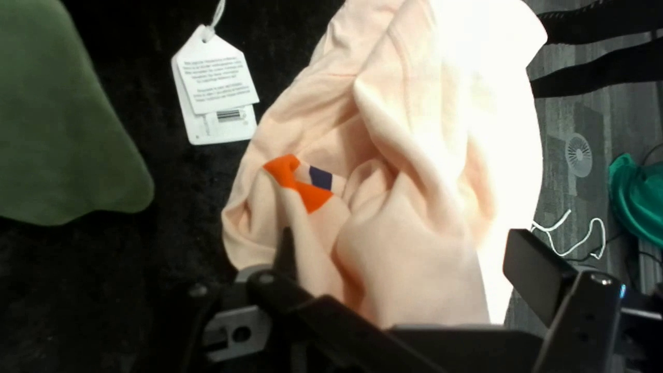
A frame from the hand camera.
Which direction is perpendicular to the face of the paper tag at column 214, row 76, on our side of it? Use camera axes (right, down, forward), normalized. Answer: (0.48, -0.13, -0.87)
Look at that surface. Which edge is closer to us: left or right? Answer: Left.
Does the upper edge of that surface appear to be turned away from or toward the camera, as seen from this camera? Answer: Away.
